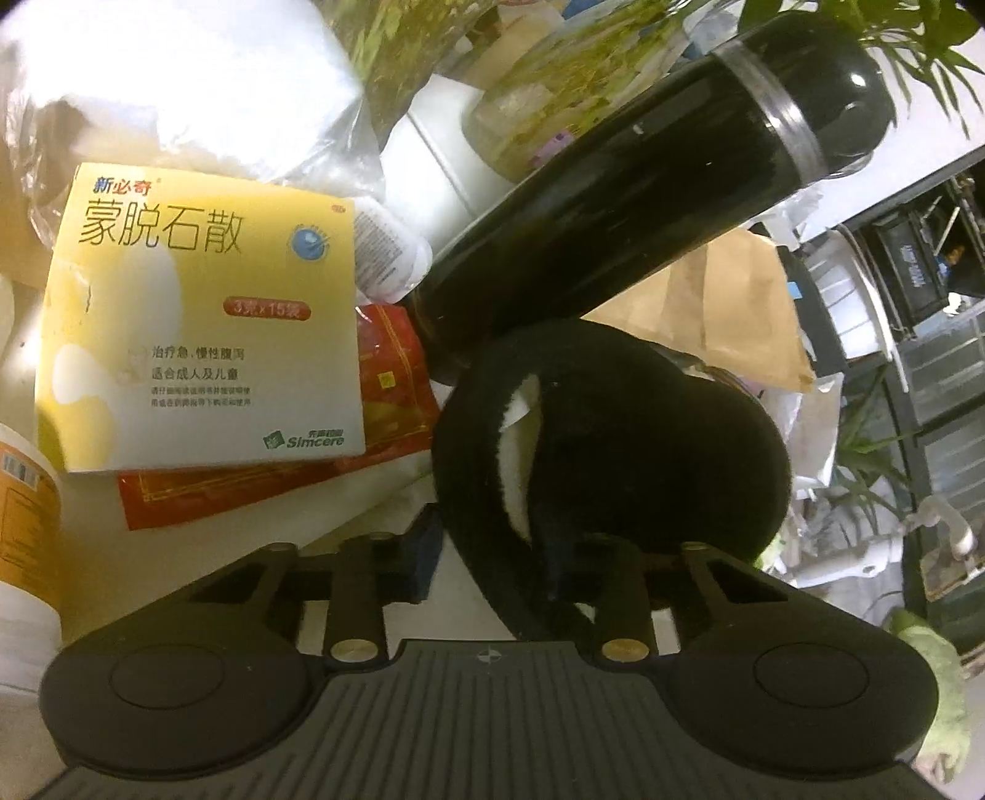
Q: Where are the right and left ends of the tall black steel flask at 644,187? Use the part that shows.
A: 877,67 and 416,339
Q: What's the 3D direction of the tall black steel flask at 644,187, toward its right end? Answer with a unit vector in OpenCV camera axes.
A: [0.70, -0.35, -0.62]
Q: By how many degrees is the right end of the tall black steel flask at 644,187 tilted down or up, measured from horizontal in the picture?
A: 30° up.
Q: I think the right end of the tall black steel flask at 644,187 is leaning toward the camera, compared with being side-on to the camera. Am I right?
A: Yes.
